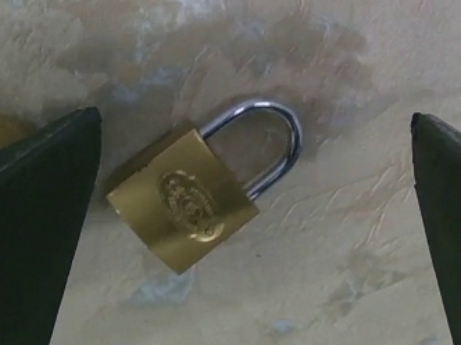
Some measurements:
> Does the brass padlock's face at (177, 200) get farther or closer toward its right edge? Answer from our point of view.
farther
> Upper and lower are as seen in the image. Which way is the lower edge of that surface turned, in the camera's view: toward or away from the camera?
away
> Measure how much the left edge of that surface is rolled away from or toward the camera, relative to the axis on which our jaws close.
toward by 20 degrees
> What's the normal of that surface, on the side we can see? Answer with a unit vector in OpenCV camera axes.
(0.28, 0.35, -0.90)
